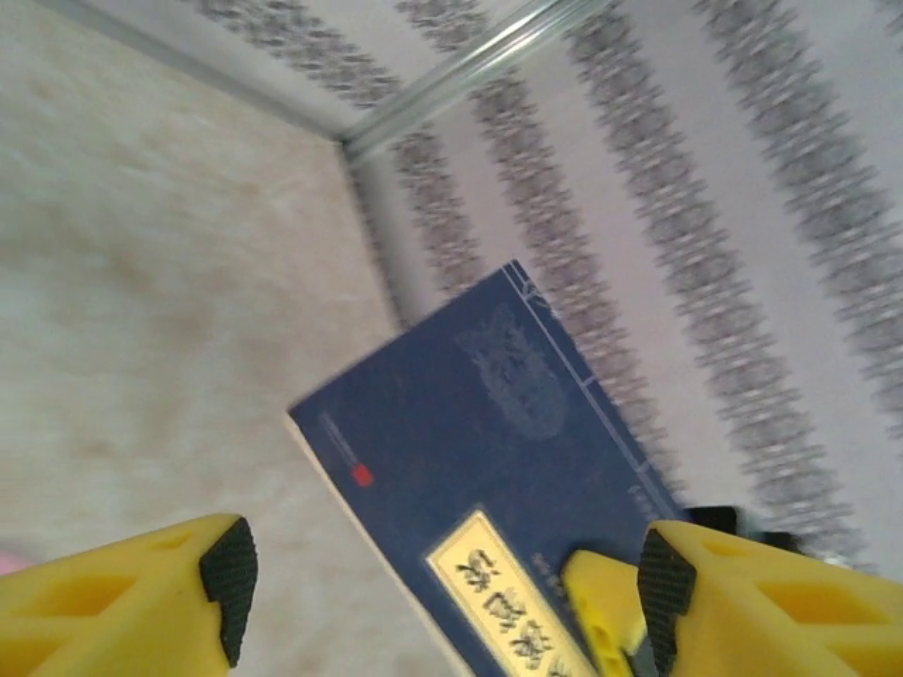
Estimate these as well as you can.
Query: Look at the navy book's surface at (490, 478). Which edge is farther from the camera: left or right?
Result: right
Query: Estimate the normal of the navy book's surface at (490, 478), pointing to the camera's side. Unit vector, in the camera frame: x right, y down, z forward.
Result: x=0.42, y=-0.25, z=-0.87
